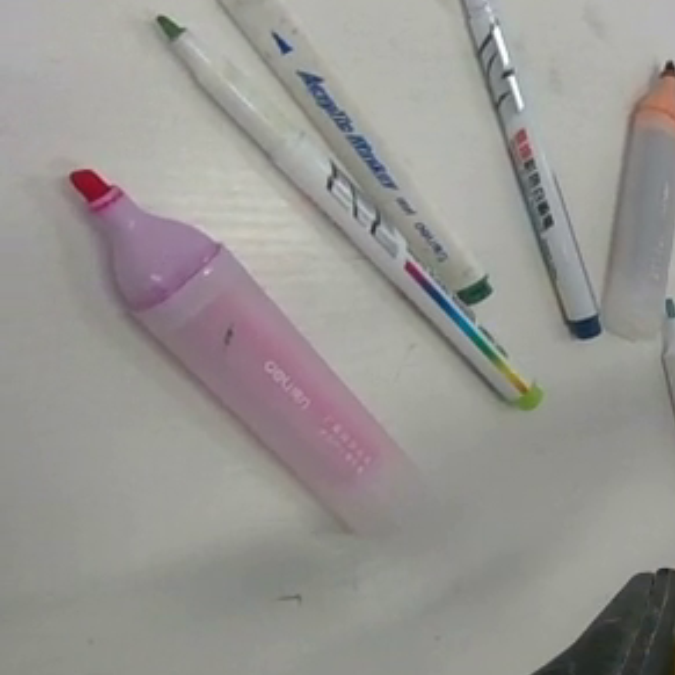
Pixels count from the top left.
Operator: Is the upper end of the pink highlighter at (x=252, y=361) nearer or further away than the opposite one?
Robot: Nearer
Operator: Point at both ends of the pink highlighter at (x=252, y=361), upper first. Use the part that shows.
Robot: (x=76, y=170) and (x=397, y=519)
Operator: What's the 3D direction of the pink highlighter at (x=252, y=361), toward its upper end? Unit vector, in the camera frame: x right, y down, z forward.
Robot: (-0.57, -0.75, -0.34)
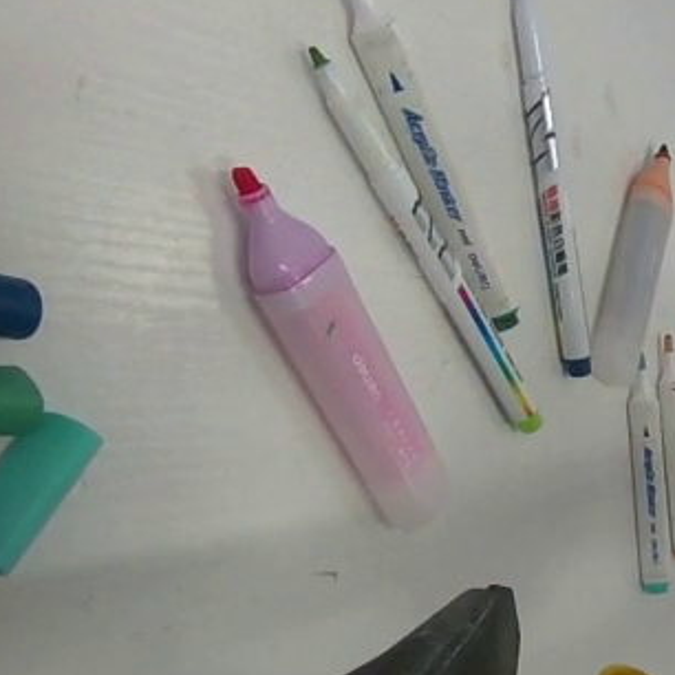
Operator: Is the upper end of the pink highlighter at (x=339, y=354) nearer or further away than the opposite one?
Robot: Nearer
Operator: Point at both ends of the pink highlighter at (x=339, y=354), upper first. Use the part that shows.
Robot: (x=240, y=166) and (x=428, y=522)
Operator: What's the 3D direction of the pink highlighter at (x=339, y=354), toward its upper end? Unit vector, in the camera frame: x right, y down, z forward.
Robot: (-0.41, -0.84, -0.35)
